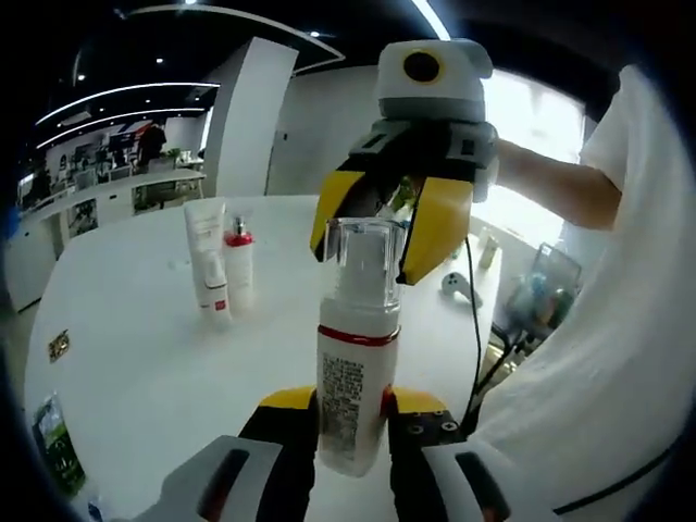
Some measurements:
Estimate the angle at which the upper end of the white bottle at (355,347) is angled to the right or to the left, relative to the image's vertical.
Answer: 3 degrees right
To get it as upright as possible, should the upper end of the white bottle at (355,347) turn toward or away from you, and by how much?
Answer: Turn it 24 degrees toward me
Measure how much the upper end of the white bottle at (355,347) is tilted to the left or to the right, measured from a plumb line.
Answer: 17 degrees left
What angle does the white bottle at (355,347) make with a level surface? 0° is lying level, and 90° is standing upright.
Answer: 61 degrees
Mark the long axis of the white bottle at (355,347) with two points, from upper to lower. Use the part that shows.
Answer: (362,218) and (348,475)
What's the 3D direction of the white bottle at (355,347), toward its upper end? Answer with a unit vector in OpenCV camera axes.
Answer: x=0.05, y=-1.00, z=0.05
